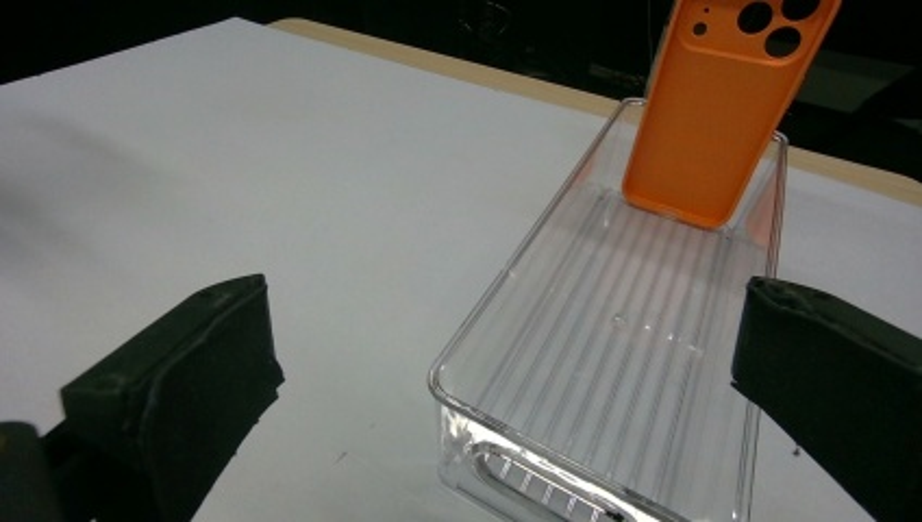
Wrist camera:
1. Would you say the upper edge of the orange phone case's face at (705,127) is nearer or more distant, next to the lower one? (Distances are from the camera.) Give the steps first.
Normal (right, down, forward): [-0.48, 0.53, -0.70]
Result: nearer
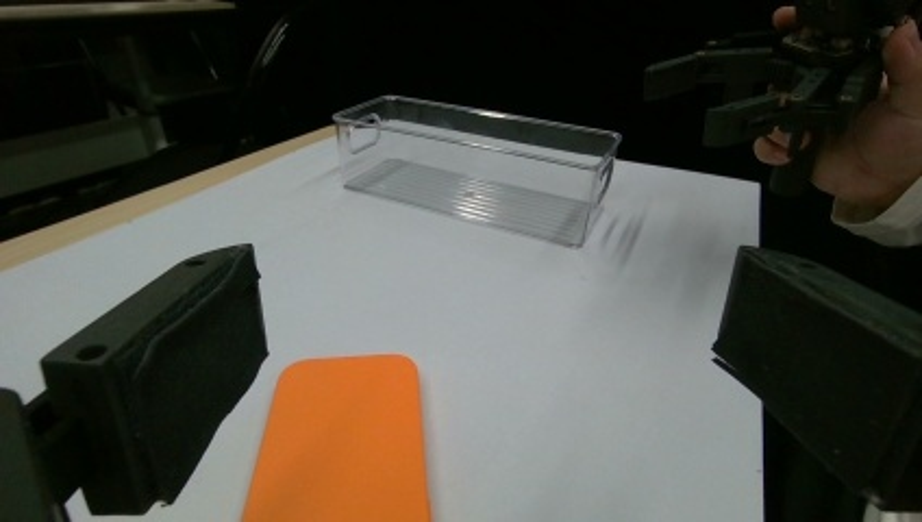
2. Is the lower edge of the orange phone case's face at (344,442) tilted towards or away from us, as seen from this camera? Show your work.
Normal (right, down, forward): [0.03, -0.85, -0.53]
Result: towards us
